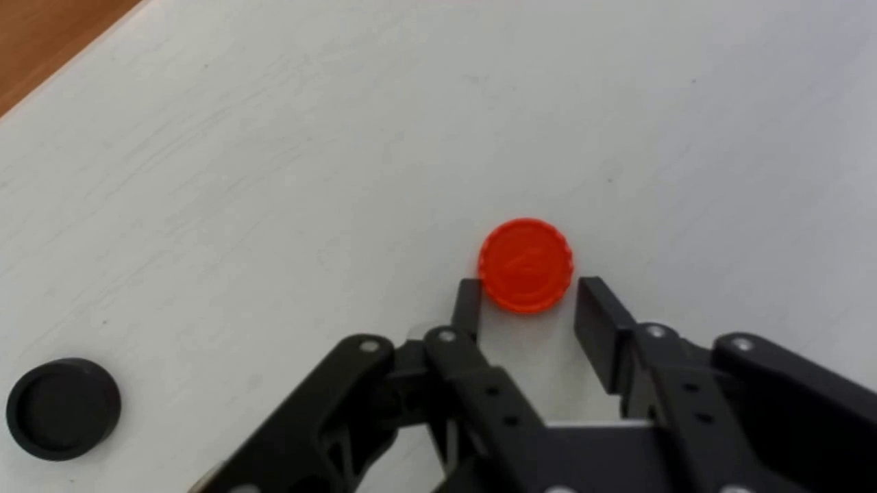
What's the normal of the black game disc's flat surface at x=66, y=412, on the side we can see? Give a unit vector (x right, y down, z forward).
[0.04, 0.02, -1.00]
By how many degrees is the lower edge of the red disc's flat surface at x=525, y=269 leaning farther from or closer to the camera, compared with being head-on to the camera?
3 deg farther
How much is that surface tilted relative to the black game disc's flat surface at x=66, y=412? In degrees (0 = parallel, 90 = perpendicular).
2 deg
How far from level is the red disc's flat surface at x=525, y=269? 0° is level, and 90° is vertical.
2 deg
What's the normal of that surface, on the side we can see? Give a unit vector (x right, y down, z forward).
[0.00, 0.01, -1.00]
